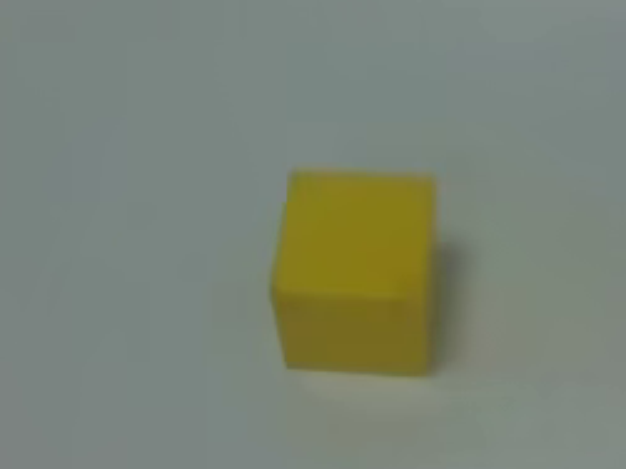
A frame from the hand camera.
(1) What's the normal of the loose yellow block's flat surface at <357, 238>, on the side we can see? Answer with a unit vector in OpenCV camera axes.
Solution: x=-0.07, y=-0.55, z=-0.83
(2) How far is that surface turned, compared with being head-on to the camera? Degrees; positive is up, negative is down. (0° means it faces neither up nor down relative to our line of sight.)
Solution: 34
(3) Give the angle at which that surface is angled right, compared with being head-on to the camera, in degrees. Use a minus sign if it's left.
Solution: -3
